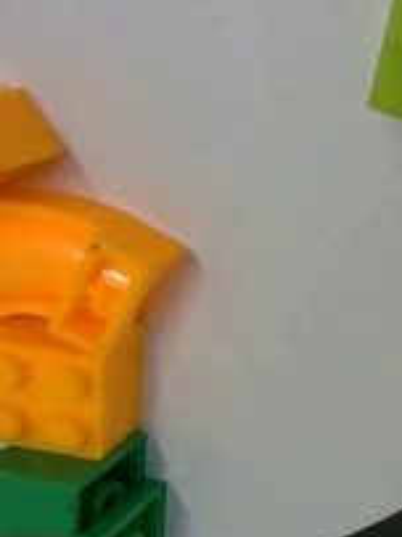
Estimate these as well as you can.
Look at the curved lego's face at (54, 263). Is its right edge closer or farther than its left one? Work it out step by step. Normal (right, down, forward): (-0.50, 0.25, -0.83)
Result: closer
